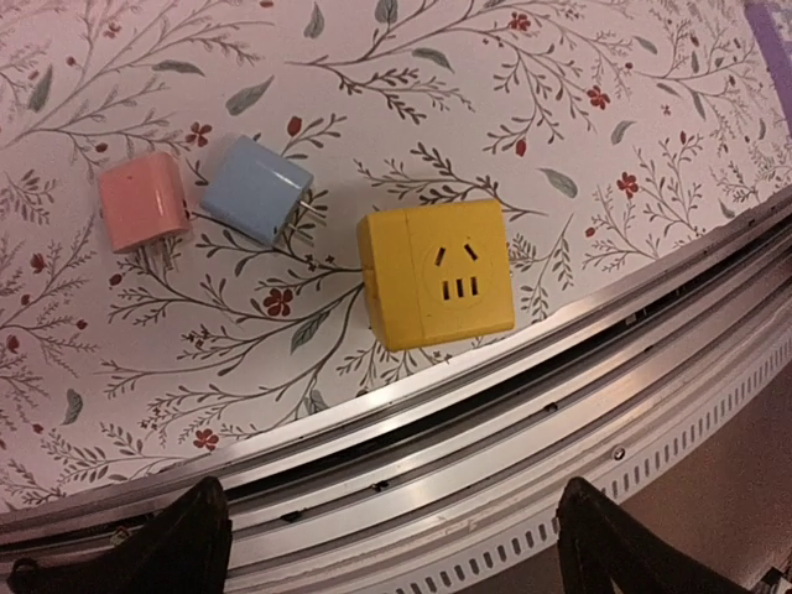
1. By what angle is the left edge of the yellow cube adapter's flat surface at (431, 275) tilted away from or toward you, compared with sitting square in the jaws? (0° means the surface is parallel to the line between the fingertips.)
Toward by 9 degrees
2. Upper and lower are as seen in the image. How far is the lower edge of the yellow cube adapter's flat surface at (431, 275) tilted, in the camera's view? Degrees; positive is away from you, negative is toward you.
1
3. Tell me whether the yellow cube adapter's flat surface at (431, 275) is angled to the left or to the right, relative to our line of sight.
Right
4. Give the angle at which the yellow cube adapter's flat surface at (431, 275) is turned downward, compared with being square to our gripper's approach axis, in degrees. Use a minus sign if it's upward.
-21
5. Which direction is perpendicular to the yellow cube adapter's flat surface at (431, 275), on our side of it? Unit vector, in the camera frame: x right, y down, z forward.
(0.16, 0.08, -0.98)
